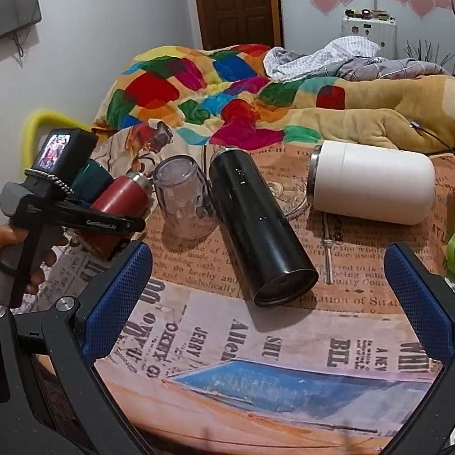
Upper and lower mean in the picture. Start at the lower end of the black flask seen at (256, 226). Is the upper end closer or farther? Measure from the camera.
Farther.

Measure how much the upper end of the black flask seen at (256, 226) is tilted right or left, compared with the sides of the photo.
Left by 26°.

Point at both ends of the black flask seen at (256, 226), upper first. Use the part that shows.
(220, 150) and (293, 300)

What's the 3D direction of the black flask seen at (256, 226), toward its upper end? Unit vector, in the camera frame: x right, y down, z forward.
(-0.27, -0.71, 0.65)

